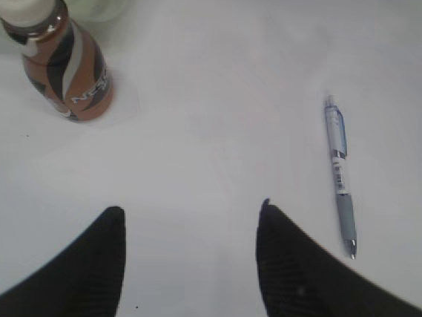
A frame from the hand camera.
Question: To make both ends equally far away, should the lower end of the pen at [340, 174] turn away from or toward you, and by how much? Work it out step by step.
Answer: Ends: lower [351, 258]; upper [331, 95]
Axis, upper to lower (right, down, forward): (0.03, 0.98, -0.18)
Result: Turn it 7° away from me.

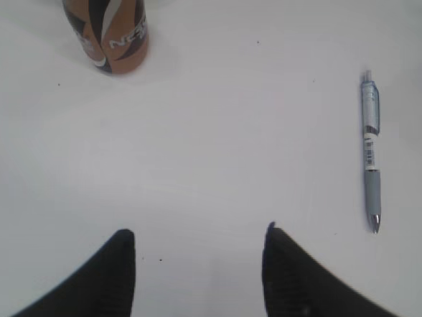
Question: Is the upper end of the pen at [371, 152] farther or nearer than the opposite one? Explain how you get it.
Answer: Ends: upper [369, 70]; lower [373, 233]
Axis, lower to upper (right, down, forward): (0.04, -0.99, 0.16)
Result: Farther.

